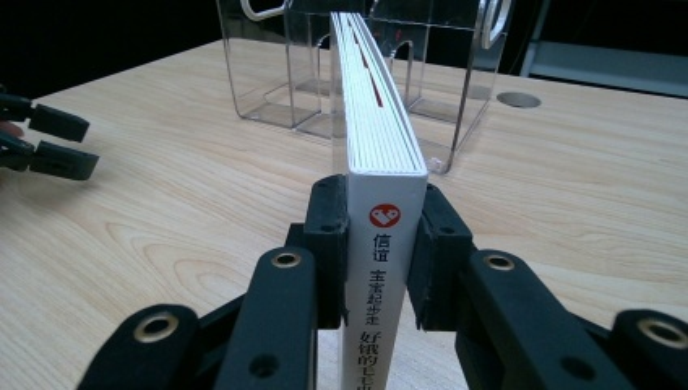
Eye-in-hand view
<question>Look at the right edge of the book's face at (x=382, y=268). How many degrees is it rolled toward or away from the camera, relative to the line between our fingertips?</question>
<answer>away by 2°</answer>
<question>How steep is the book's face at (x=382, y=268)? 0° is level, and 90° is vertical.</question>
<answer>84°</answer>
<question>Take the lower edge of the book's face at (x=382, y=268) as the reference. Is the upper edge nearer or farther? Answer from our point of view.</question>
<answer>nearer</answer>
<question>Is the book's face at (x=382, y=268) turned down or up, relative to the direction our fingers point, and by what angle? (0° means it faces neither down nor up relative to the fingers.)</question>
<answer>down by 13°</answer>
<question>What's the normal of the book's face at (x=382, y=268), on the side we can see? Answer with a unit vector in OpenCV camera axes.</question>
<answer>[0.04, 0.51, -0.86]</answer>
